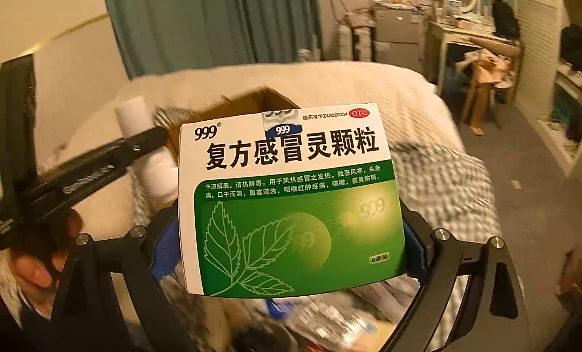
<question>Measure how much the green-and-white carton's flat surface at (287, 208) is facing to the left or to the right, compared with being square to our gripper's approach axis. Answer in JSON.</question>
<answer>{"direction": "left", "degrees": 2}</answer>
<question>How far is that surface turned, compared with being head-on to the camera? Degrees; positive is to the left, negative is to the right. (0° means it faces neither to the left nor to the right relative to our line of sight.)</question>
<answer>2</answer>
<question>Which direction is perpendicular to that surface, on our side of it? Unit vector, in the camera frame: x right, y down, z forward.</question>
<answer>x=-0.02, y=-0.18, z=-0.98</answer>
